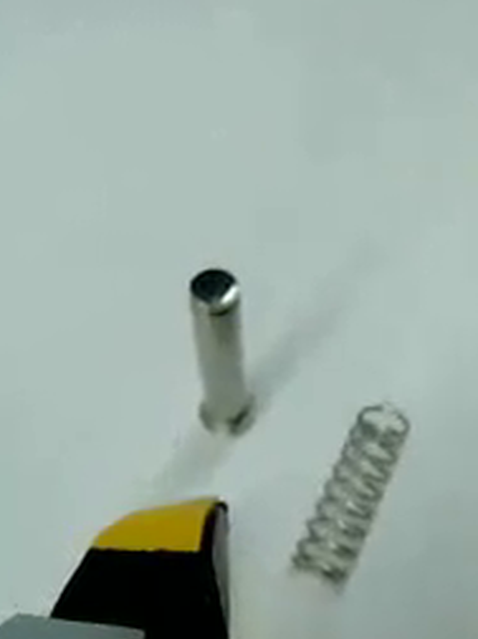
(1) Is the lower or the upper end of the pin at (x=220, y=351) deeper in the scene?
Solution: The lower end.
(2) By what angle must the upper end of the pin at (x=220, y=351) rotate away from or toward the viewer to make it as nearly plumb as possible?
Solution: Turn it 2 degrees toward the viewer.
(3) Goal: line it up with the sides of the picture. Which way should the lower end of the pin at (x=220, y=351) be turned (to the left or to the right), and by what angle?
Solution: Turn it 6 degrees to the left.
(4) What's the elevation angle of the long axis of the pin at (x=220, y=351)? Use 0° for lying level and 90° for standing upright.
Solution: 88 degrees.
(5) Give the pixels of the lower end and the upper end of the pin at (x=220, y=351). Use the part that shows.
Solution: (x=230, y=433) and (x=213, y=268)
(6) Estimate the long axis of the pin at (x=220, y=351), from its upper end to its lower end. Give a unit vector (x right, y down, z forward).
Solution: (0.03, 0.64, 0.76)
